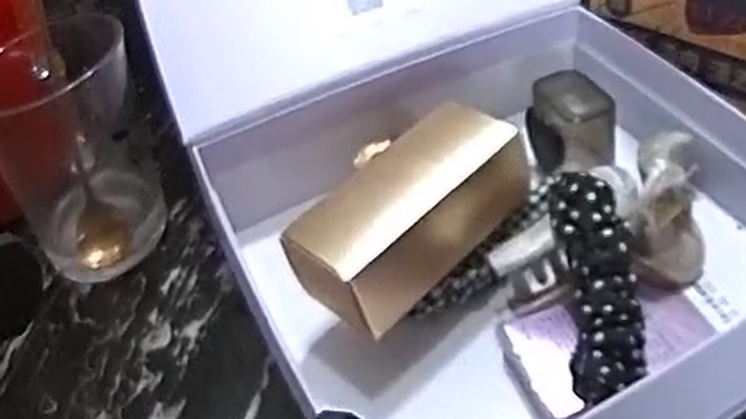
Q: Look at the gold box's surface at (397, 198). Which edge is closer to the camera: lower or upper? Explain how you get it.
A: Normal (right, down, forward): x=-0.21, y=-0.69, z=-0.69
Result: lower
